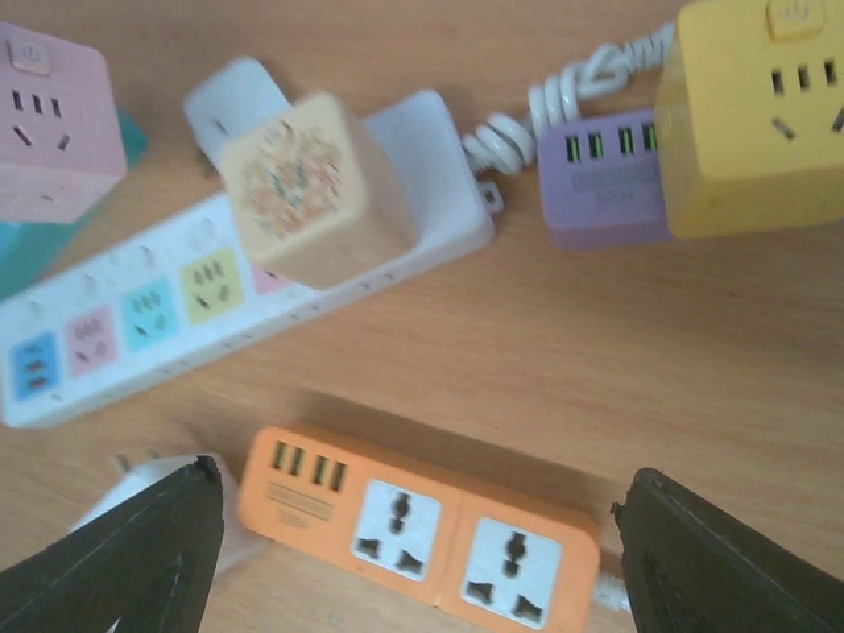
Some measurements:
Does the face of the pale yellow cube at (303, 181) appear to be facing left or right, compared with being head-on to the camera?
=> Left.
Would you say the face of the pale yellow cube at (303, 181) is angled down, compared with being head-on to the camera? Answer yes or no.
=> No.
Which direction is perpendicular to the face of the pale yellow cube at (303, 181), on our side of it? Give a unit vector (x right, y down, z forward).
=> (-0.28, -0.14, -0.95)
